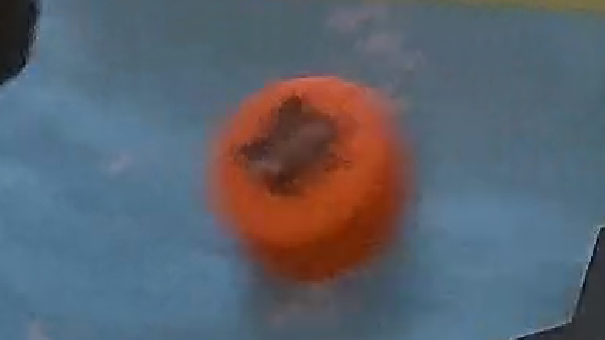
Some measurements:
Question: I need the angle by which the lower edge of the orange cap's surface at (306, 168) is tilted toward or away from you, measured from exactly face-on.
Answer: toward me by 30°

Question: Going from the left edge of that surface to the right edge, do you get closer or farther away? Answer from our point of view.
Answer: closer

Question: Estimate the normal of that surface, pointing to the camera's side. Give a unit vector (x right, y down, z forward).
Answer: x=-0.38, y=-0.46, z=-0.80

